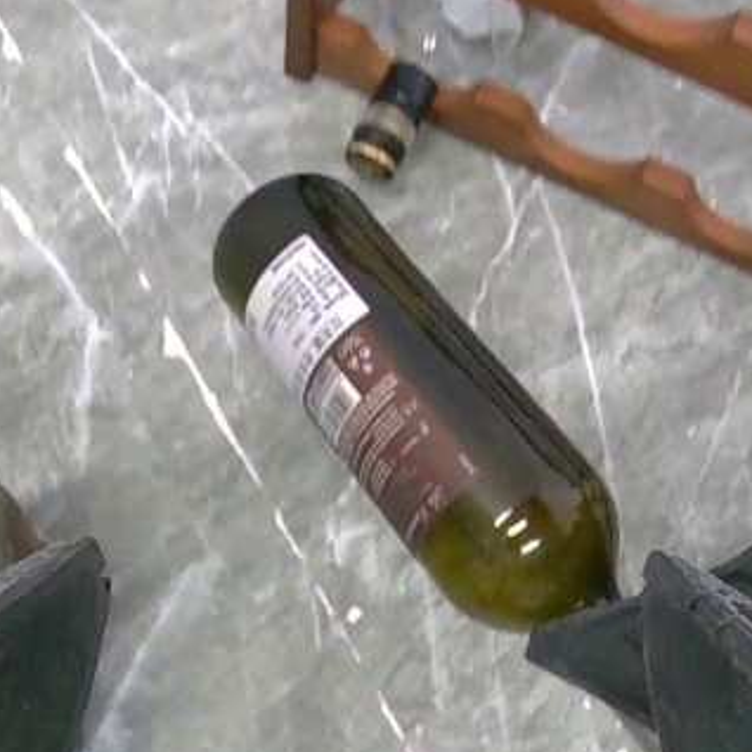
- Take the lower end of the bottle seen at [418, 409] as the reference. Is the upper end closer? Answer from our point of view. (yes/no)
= no
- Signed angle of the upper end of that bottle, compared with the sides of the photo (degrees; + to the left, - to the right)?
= 39
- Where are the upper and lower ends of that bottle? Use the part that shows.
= [247, 198] and [588, 617]
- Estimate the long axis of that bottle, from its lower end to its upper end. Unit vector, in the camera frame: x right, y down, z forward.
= [-0.57, -0.70, 0.43]
